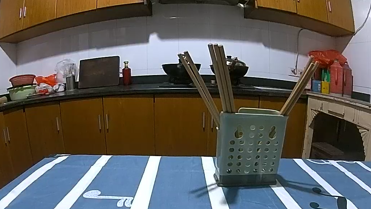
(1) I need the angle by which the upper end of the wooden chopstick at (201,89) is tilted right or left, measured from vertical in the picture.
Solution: Left by 31°.
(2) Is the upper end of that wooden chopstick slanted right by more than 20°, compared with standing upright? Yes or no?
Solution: No.
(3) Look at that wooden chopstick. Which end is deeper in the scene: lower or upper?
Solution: The lower end.
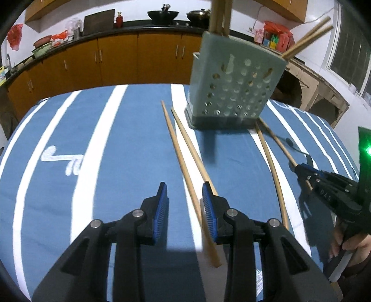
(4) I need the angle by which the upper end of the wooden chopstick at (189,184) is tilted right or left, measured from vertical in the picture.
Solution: Left by 19°.
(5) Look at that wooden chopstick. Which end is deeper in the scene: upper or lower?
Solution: The upper end.
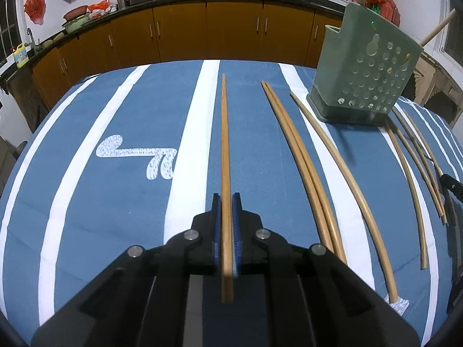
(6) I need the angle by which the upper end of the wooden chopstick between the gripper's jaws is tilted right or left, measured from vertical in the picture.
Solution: Left by 1°.
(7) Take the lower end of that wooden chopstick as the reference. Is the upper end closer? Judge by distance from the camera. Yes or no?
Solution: No.
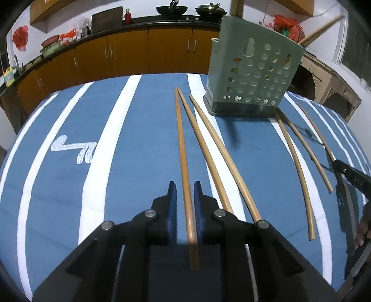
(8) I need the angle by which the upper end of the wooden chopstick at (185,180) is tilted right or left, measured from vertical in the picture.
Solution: Left by 6°.
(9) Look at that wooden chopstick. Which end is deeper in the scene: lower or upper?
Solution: The upper end.
